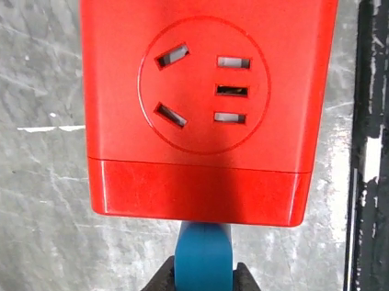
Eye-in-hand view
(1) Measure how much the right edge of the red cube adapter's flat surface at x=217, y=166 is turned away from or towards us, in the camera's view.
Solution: Towards by 1 degree.
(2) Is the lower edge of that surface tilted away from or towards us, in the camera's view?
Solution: Away.
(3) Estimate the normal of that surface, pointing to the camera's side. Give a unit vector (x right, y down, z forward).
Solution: x=-0.07, y=0.19, z=-0.98
